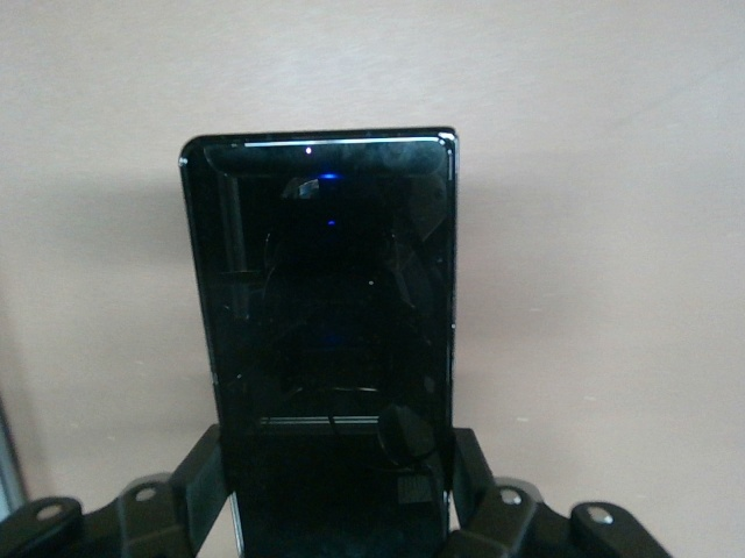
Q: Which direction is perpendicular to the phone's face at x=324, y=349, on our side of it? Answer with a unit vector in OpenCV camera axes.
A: (0.03, 0.28, -0.96)
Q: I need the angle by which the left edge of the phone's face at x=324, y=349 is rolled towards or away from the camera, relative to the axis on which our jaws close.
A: towards by 2 degrees
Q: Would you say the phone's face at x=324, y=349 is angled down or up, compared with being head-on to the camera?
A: down
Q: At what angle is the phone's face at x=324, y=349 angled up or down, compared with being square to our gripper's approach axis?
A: down by 10 degrees
